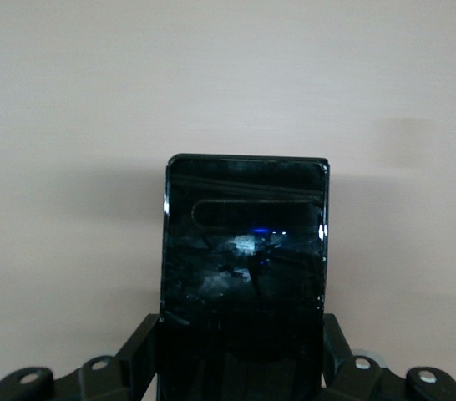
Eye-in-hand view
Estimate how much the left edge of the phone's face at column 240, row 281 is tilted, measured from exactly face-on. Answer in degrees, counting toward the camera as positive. -5
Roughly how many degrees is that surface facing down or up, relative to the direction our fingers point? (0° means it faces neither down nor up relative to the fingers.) 6° up
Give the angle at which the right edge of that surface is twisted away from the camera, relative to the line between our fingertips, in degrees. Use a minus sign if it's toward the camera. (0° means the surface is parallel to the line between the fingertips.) -1
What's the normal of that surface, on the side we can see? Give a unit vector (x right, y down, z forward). x=-0.13, y=-0.03, z=-0.99
